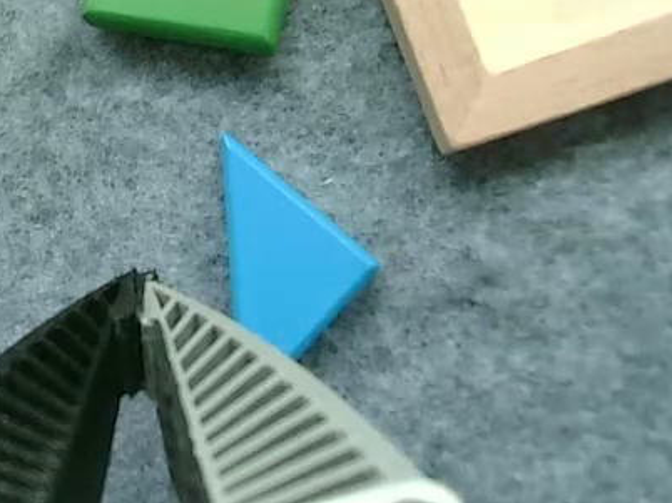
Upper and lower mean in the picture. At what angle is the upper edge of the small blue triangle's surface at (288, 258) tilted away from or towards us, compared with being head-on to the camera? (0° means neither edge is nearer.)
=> 0 deg
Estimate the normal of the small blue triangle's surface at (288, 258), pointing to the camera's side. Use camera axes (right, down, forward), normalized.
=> x=0.03, y=-0.02, z=-1.00
